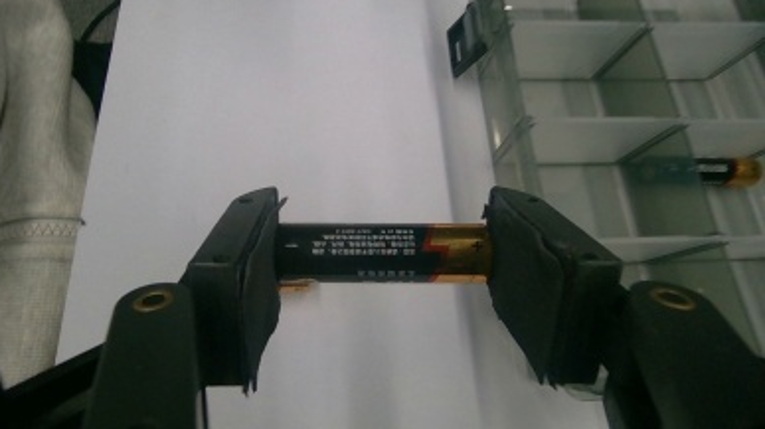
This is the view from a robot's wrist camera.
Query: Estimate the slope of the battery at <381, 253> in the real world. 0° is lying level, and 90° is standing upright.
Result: 5°
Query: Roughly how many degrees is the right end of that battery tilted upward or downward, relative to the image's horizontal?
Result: 0°
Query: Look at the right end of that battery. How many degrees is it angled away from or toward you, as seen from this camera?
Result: Away from me by 2°
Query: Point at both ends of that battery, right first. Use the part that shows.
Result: <491, 254> and <275, 252>
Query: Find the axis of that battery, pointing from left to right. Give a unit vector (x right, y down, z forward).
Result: [1.00, 0.00, 0.04]
